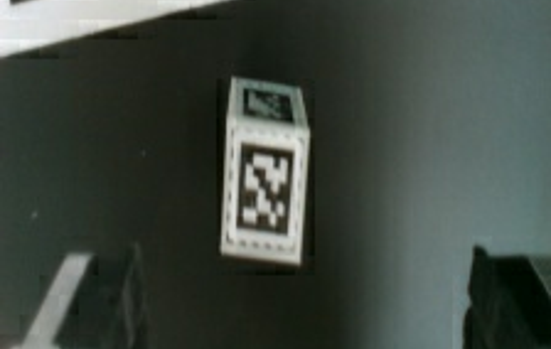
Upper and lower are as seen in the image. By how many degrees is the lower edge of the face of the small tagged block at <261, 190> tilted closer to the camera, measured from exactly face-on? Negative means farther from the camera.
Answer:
-23
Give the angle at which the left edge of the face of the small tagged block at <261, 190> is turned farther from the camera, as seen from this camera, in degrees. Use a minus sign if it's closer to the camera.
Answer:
-1
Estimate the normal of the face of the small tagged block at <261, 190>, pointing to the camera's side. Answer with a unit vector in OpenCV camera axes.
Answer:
[0.05, 0.37, -0.93]
